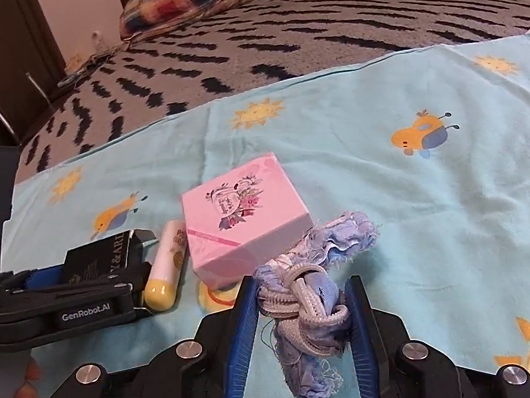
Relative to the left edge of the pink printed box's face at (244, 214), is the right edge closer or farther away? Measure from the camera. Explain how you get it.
Normal (right, down, forward): (-0.34, -0.68, -0.65)
Result: Closer

